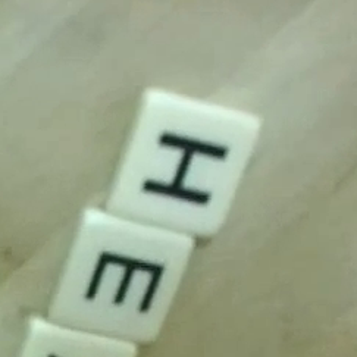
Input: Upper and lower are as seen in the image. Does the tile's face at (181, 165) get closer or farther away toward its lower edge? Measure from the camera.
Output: Farther away.
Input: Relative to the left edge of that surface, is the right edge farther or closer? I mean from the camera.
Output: Farther.
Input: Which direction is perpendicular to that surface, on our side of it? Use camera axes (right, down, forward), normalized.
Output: (0.39, 0.20, -0.90)
